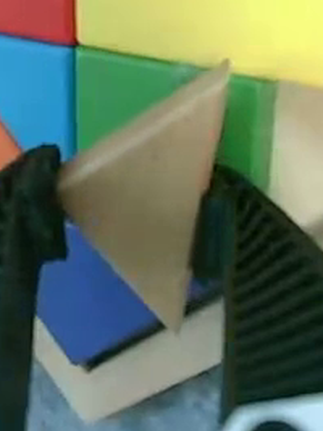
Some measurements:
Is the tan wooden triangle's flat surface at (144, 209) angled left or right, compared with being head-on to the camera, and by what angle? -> 6 deg left
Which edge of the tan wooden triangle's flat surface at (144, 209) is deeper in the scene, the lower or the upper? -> the lower edge
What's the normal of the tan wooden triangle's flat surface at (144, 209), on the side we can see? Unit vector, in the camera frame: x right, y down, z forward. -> [-0.07, 0.60, -0.80]
